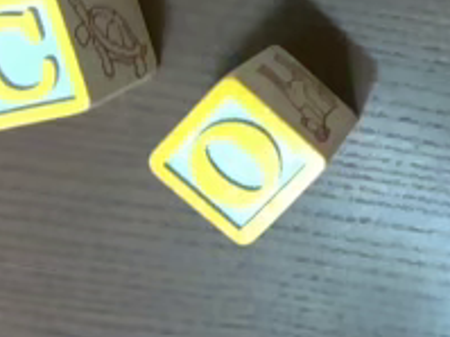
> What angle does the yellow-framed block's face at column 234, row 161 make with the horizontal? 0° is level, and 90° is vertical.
1°
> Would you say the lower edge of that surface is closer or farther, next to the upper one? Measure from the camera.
Farther
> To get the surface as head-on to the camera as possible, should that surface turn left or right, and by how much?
Turn it 23° right
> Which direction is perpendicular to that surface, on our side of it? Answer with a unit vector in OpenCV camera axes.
x=-0.37, y=0.37, z=-0.85
